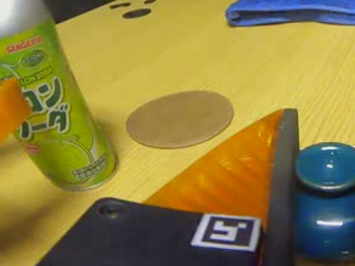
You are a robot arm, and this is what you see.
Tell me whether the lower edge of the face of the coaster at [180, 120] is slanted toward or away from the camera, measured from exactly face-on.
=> Toward.
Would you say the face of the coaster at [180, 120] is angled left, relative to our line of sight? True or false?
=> True.
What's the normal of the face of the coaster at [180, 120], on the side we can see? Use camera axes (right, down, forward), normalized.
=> (-0.28, -0.77, -0.57)
